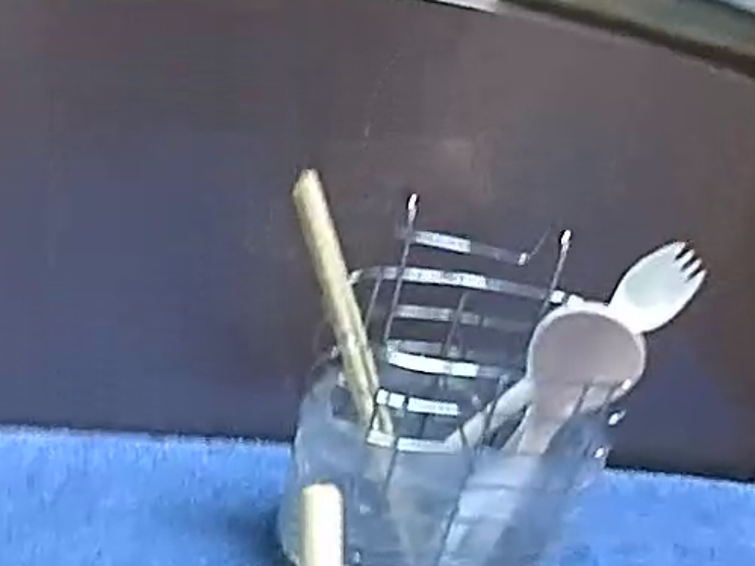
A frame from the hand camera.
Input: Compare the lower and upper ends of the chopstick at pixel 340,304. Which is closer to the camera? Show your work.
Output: Ends: lower 377,439; upper 302,171
Axis, upper to lower (right, down, forward): [0.25, 0.95, 0.21]
Result: The upper end.
